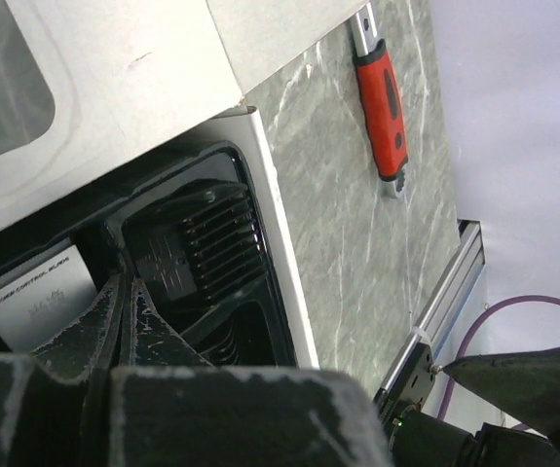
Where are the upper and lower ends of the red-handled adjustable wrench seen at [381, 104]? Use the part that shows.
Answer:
[360, 6] and [400, 197]
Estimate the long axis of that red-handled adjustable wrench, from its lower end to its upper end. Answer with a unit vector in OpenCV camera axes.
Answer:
x=-0.29, y=-0.78, z=-0.56
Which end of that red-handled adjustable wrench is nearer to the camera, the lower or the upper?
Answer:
The upper end
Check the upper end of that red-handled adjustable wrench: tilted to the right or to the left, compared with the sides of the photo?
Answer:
To the left
